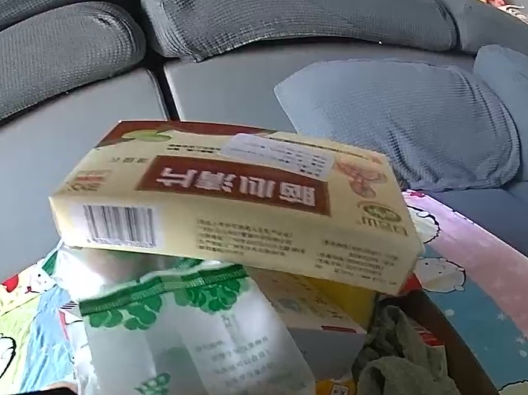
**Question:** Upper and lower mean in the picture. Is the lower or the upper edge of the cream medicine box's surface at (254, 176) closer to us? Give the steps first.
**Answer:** Normal (right, down, forward): (0.14, -0.85, -0.50)
Result: The lower edge

